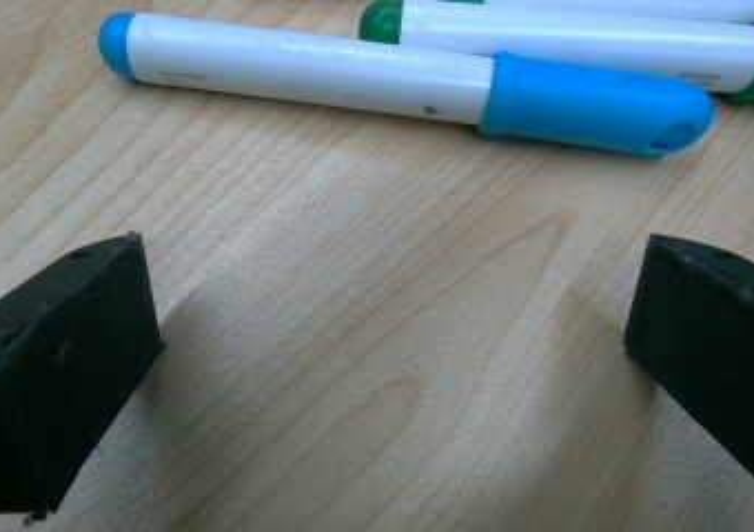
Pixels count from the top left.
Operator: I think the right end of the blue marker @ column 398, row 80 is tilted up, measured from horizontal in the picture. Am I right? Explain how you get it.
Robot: Ends: right column 708, row 125; left column 98, row 38
Result: No.
